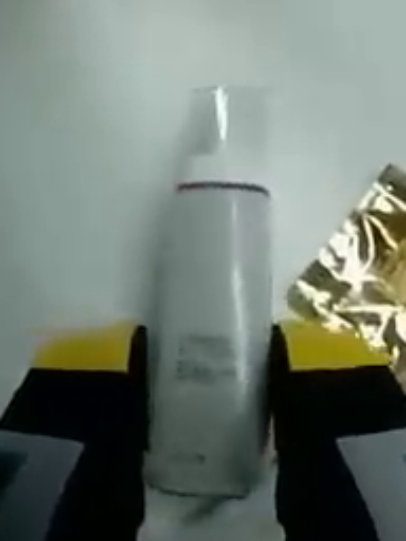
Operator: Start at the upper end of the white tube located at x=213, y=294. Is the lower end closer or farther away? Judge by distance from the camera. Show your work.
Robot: Ends: lower x=202, y=494; upper x=223, y=90
Axis, upper to lower (right, down, forward): [-0.06, 0.86, -0.50]
Result: Closer
